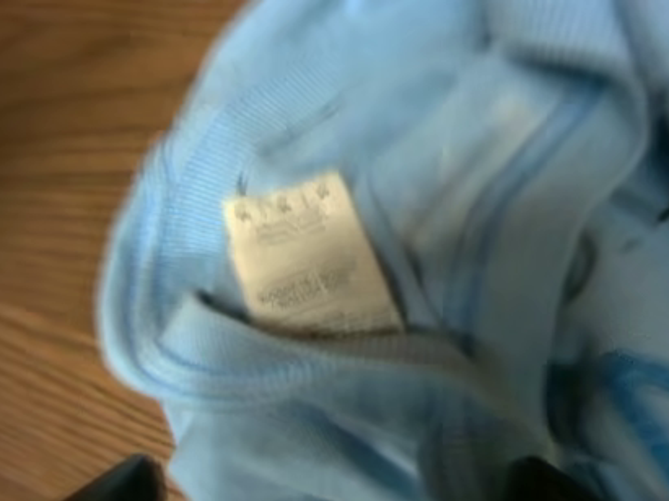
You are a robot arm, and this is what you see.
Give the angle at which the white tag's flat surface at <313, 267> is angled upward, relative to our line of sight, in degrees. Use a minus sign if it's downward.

12

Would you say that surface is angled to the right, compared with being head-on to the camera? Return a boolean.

false

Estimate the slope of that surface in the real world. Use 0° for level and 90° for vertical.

14°

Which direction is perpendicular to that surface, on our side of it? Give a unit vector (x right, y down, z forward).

[-0.16, -0.24, -0.96]

